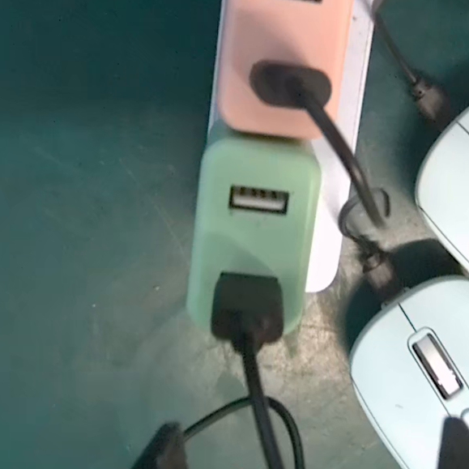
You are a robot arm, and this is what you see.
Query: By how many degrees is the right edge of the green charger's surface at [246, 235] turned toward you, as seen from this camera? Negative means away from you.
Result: 6
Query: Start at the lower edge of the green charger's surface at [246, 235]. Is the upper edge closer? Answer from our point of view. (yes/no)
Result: yes
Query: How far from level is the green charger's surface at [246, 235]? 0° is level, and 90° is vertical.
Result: 7°
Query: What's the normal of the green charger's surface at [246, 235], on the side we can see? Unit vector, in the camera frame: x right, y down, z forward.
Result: x=-0.12, y=0.38, z=-0.92
